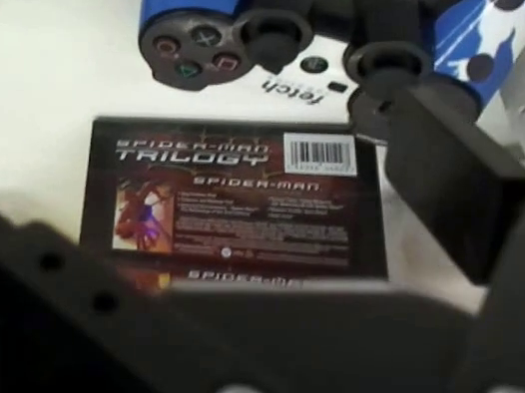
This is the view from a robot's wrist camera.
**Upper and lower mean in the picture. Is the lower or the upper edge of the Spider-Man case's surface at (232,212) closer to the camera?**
lower

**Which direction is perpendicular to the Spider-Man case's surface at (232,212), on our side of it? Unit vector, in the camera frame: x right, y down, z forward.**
(-0.04, -0.39, -0.92)

